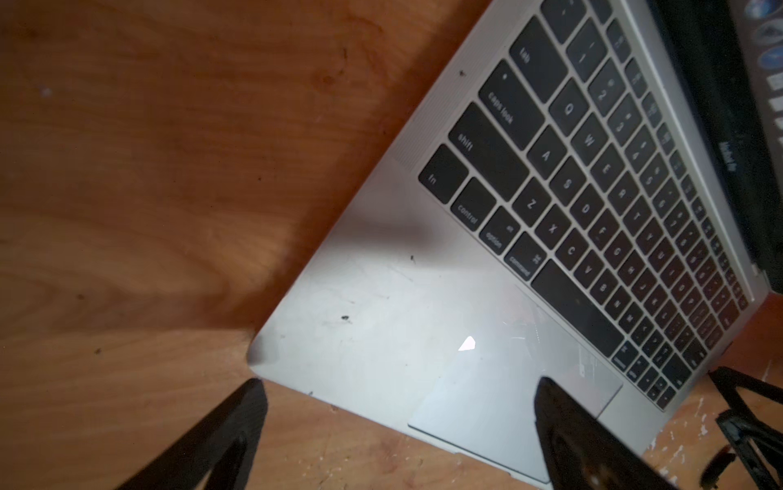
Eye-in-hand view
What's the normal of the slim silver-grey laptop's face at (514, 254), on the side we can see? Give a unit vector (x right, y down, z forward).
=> (0.28, 0.29, -0.91)
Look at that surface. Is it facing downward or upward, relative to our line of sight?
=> Down
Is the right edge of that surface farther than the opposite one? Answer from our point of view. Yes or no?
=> Yes
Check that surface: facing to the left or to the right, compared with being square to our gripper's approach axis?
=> Right
